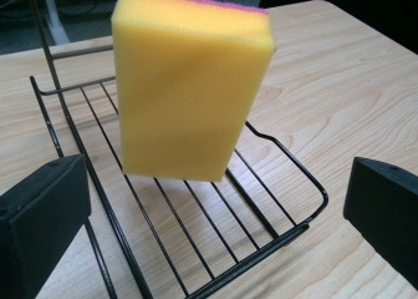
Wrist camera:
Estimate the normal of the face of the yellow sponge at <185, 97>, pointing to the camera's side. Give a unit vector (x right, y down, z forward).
x=0.06, y=0.75, z=-0.65

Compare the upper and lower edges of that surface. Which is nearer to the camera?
Upper.

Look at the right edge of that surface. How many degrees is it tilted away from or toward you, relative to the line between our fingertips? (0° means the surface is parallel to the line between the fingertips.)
Away by 1 deg.

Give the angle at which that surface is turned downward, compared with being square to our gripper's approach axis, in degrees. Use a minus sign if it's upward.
31

